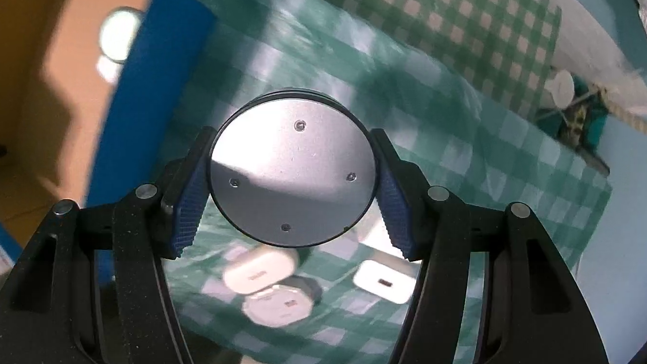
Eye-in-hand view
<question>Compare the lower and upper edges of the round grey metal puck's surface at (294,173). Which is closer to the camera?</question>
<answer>The upper edge</answer>
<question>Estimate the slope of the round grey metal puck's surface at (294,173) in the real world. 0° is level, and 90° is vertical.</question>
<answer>5°</answer>
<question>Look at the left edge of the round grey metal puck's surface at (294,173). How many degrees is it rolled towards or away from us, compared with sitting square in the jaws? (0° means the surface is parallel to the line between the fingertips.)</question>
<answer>1° away from us</answer>
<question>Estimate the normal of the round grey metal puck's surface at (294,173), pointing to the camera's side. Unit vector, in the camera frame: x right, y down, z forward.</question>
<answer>[0.08, 0.39, -0.92]</answer>
